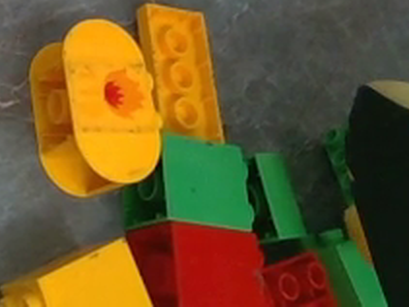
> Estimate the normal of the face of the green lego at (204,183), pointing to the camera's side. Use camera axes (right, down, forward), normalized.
x=0.59, y=-0.24, z=-0.77
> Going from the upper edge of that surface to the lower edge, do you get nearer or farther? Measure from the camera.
Nearer
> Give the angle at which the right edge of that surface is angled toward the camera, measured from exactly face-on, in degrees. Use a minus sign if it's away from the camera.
-37
